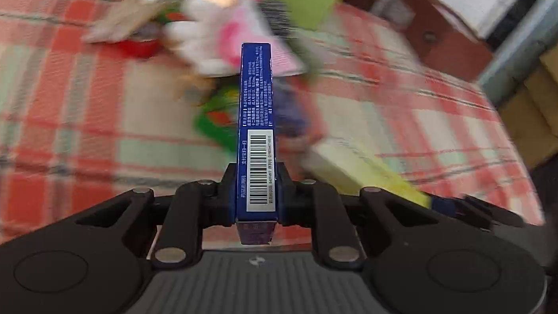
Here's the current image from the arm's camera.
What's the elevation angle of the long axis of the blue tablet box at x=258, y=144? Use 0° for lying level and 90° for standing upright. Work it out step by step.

Ends: upper x=262, y=43; lower x=253, y=244
Axis, lower to upper (right, down, forward): (0.00, -0.90, 0.44)
Up: (0.45, -0.47, -0.76)
Result: 4 degrees

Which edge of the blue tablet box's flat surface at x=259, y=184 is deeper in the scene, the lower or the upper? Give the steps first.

Normal (right, down, forward): (0.06, -0.50, -0.87)
Result: the upper edge

